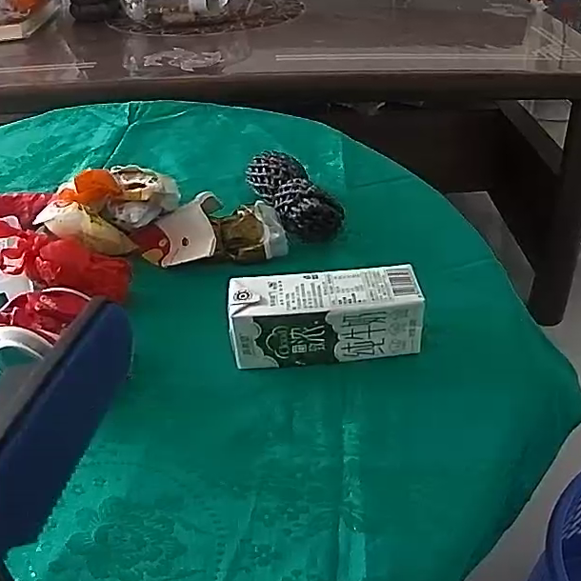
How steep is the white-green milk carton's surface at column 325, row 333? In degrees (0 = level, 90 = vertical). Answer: 86°.
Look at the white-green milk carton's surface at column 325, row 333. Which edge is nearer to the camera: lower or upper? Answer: Upper.
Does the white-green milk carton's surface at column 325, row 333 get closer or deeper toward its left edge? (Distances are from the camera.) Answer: Closer.
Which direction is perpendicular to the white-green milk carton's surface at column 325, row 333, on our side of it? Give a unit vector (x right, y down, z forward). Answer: x=0.08, y=0.60, z=-0.79
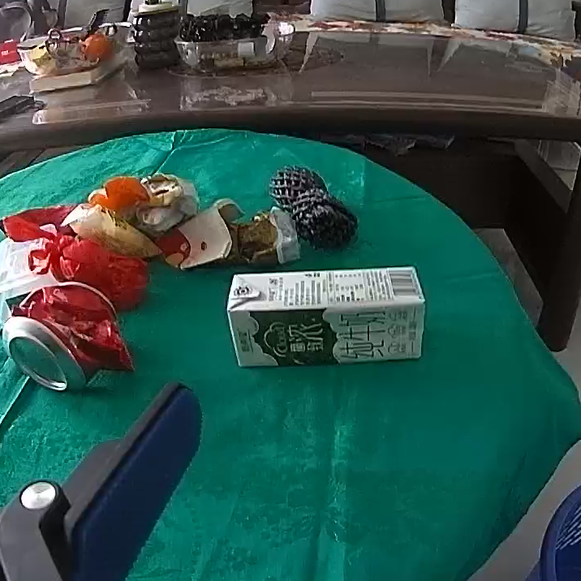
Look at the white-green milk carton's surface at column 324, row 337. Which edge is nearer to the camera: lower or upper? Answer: Upper.
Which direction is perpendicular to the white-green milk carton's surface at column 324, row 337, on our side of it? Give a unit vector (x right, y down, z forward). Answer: x=-0.02, y=0.55, z=-0.83
